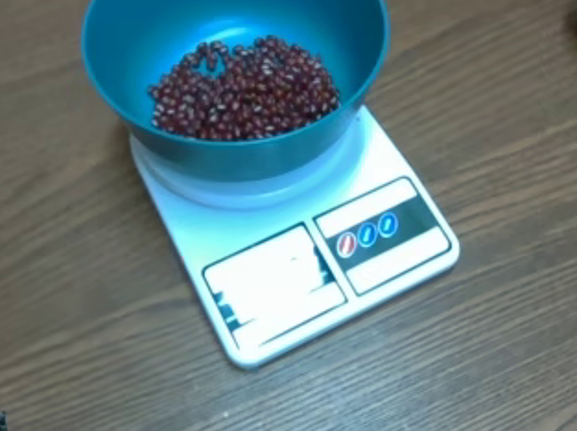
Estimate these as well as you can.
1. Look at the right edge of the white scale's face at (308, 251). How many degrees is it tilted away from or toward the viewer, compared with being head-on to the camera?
away from the viewer by 4 degrees
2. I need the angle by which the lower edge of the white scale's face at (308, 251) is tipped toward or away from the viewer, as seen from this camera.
toward the viewer by 21 degrees
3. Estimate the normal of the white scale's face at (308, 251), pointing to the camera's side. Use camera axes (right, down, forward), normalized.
x=0.03, y=-0.41, z=-0.91
